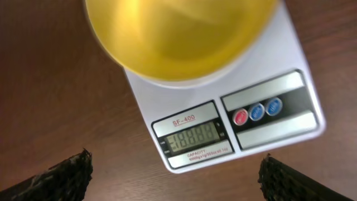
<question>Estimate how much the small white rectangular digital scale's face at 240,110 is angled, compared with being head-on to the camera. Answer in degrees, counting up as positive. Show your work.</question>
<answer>Normal (right, down, forward): x=-0.22, y=0.20, z=-0.95
Result: -15</answer>
